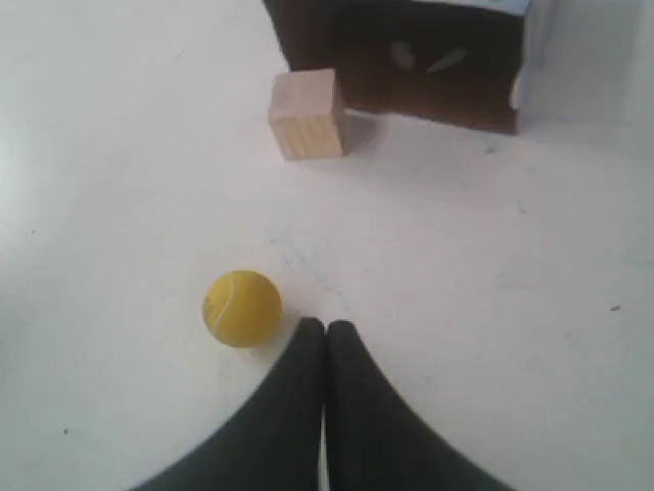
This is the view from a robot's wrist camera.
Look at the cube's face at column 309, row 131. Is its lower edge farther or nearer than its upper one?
farther
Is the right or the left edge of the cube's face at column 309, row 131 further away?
left
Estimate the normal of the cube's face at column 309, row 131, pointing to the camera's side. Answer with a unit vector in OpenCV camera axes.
x=-0.08, y=0.87, z=-0.49
